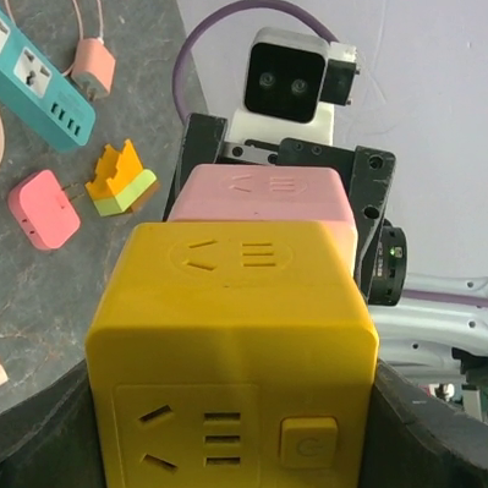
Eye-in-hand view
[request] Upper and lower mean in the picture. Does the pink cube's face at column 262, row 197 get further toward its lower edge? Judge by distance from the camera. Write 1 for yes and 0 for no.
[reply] 0
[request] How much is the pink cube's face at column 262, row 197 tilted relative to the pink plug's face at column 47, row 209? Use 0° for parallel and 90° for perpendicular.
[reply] 74°
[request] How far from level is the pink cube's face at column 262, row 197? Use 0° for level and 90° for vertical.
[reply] 73°
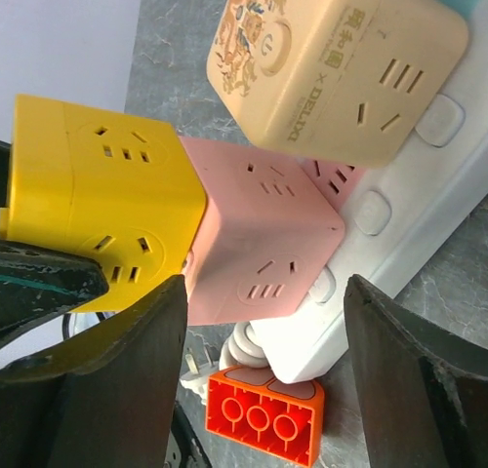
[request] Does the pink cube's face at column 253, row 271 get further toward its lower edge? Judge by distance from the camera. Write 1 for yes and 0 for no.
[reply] 1
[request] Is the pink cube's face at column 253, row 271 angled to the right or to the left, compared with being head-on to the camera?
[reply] right
